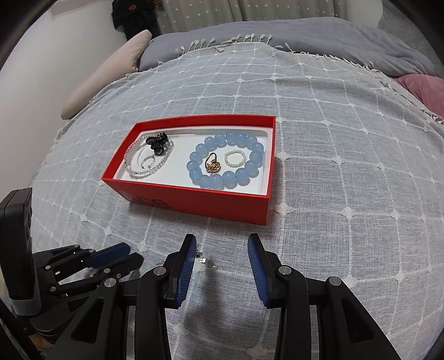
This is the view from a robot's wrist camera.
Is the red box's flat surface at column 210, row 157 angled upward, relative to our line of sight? Yes.
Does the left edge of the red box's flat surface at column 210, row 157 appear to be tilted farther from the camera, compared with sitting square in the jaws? Yes.
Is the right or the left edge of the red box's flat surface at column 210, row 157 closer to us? Right.
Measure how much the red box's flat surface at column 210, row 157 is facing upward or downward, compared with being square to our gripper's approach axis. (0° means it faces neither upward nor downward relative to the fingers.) Up by 40 degrees.
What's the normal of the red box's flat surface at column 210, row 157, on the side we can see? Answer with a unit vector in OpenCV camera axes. [-0.26, -0.49, -0.83]
